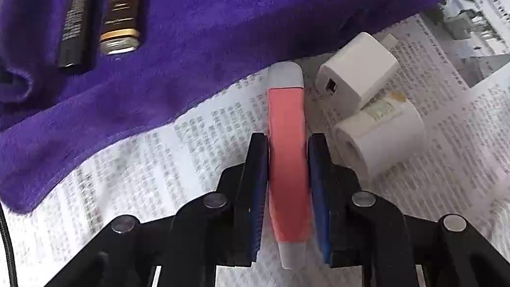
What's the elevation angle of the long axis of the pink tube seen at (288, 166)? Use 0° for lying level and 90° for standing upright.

5°.

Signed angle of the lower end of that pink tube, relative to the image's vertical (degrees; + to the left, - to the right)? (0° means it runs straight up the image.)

-2

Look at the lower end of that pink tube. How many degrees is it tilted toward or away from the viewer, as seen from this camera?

Toward by 7°.

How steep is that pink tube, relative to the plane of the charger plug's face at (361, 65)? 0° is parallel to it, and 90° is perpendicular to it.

4°.

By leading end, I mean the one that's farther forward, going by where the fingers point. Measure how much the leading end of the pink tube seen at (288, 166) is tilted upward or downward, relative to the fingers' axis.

Up by 50°.

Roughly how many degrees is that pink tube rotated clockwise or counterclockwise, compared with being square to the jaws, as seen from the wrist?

CCW by 2°.

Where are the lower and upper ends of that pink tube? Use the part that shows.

(291, 269) and (285, 62)

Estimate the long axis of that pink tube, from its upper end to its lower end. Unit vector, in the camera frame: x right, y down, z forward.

x=0.00, y=0.98, z=-0.18

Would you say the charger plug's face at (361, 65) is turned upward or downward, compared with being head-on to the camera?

Up.

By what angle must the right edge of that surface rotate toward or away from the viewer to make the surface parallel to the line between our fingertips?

Turn it toward the viewer by 1°.

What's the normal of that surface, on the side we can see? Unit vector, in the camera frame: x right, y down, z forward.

x=-0.06, y=-0.24, z=-0.97

